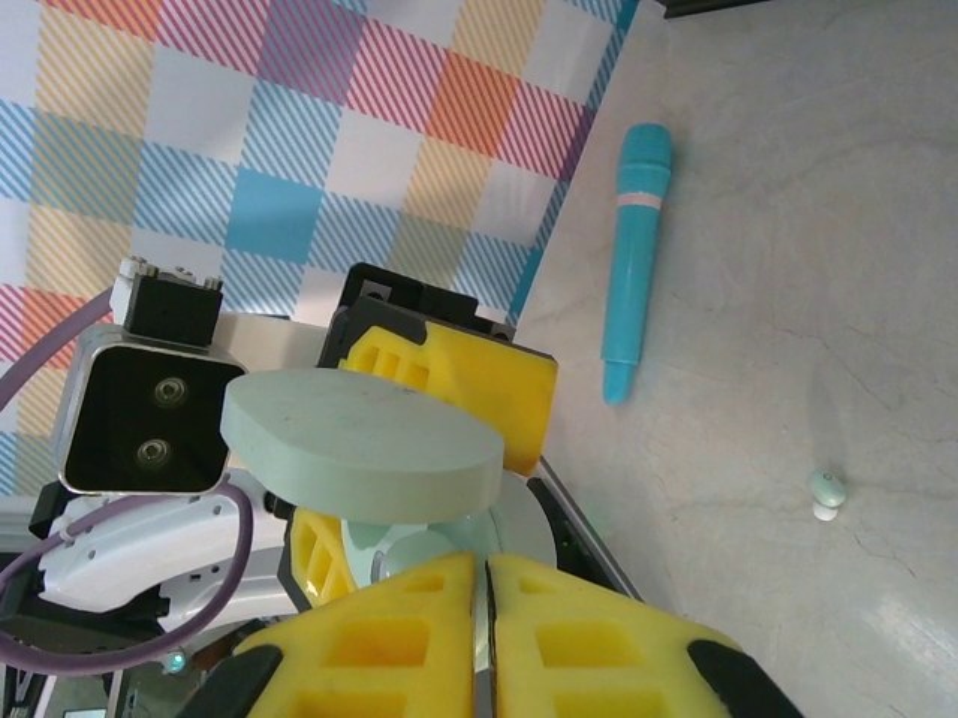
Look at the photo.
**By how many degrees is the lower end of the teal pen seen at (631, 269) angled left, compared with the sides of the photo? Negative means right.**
7

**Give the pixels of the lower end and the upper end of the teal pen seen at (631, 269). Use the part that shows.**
(615, 404) and (649, 124)

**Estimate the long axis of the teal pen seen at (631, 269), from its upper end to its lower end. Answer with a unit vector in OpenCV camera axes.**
(-0.12, 0.99, 0.02)

